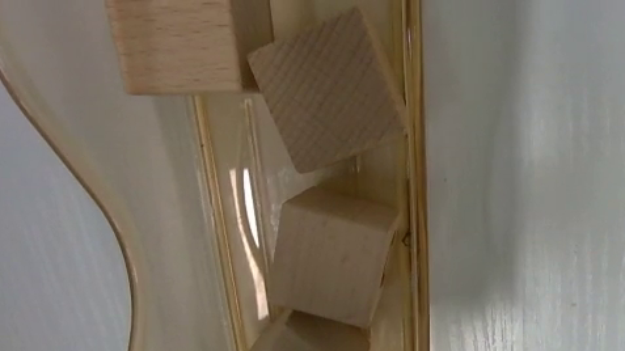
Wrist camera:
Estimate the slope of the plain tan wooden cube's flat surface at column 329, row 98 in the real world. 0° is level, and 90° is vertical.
3 degrees
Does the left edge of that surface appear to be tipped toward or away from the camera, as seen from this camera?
away
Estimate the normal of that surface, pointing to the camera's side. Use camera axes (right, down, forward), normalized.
[-0.28, 0.16, -0.95]
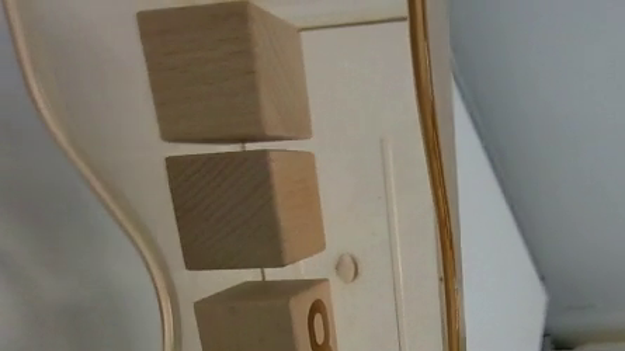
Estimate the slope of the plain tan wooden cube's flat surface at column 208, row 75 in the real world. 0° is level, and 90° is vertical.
70 degrees
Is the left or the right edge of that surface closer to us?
right
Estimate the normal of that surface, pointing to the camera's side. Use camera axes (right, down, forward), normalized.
[-0.30, -0.01, -0.96]
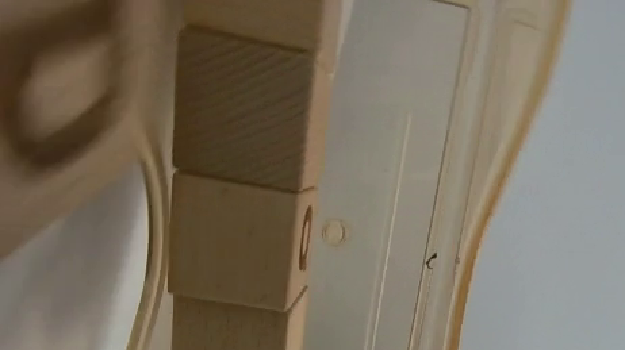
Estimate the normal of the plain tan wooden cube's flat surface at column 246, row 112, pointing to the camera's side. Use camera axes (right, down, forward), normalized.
[-0.17, 0.07, -0.98]
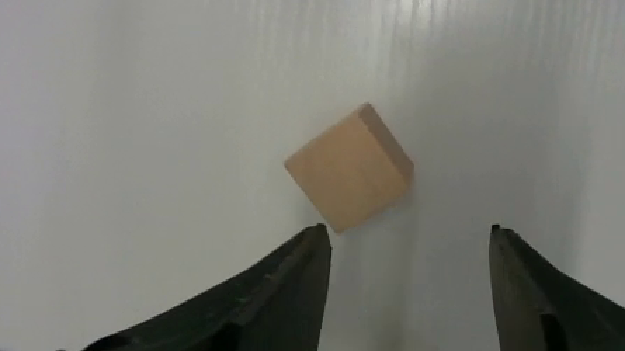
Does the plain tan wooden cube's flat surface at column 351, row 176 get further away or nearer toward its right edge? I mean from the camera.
nearer
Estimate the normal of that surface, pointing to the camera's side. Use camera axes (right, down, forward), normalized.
[-0.30, 0.18, -0.94]
